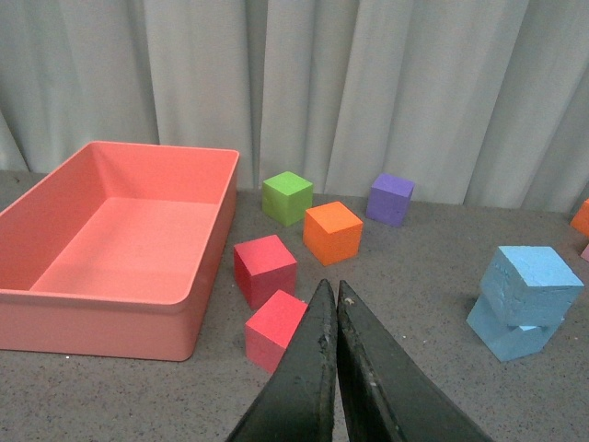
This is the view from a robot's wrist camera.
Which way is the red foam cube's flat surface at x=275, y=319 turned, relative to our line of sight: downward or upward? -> Upward
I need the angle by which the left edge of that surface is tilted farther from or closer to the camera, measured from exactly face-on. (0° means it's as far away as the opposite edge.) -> Closer to the camera by 2 degrees
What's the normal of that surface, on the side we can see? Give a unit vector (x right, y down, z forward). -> (0.07, -0.81, -0.58)
